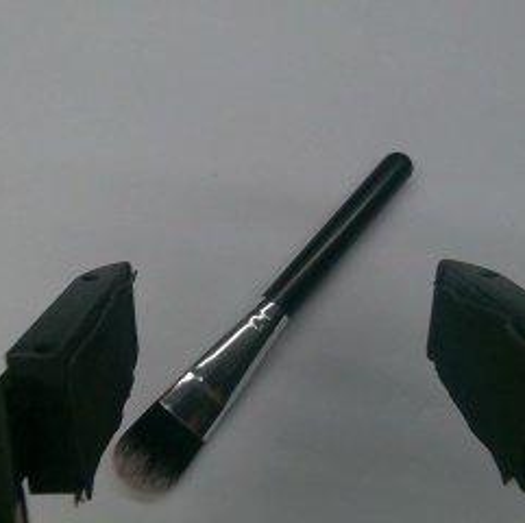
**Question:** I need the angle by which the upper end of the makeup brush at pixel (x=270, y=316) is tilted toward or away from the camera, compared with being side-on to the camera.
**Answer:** away by 11 degrees

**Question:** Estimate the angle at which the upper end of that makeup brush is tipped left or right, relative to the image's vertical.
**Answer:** right by 40 degrees

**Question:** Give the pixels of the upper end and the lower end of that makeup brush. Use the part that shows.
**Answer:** (x=404, y=154) and (x=129, y=484)

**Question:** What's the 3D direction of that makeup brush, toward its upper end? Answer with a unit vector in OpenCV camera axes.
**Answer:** x=0.64, y=-0.74, z=0.24

